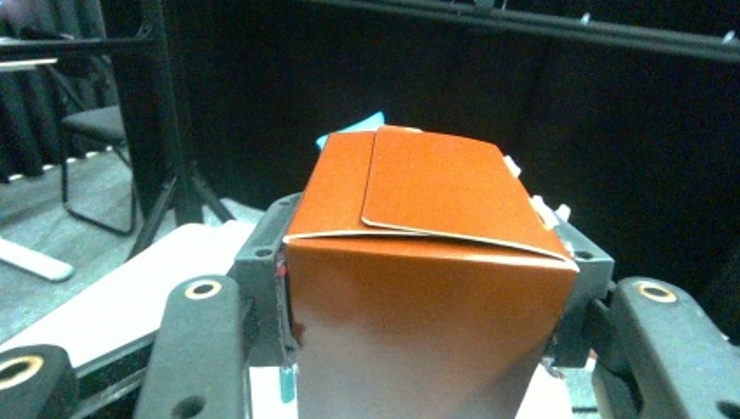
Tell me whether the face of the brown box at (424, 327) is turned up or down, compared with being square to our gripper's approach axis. down
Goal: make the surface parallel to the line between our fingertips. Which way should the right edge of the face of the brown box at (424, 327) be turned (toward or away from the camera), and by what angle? turn it away from the camera by 2 deg
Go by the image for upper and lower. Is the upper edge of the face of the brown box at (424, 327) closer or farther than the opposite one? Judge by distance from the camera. closer
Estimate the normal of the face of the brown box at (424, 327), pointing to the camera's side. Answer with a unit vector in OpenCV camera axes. [-0.04, 0.45, -0.89]
